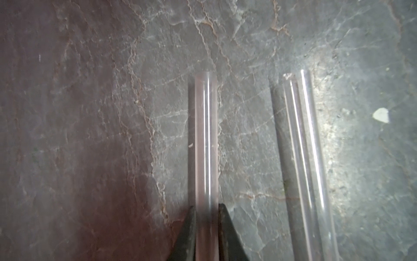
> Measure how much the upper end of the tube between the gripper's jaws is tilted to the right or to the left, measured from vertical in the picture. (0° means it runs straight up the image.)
0°
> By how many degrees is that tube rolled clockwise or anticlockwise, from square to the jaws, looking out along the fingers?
clockwise by 1°
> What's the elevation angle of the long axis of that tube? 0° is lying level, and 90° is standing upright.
1°
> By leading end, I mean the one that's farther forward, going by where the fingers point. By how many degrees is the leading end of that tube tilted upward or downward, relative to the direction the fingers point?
up by 57°
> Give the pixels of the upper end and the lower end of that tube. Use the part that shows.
column 206, row 71 and column 205, row 260
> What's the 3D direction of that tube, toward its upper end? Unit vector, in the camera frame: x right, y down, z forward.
x=0.00, y=-1.00, z=0.10
